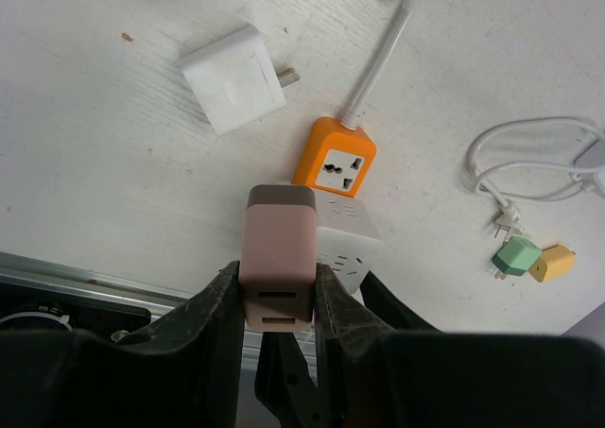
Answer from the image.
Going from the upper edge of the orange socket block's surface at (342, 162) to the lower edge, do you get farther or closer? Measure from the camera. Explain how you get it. Normal (right, down, forward): (0.29, 0.57, -0.77)
Result: farther
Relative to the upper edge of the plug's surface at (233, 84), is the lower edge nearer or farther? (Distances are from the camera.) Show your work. Normal (right, down, forward): (0.28, 0.57, -0.78)
Result: farther
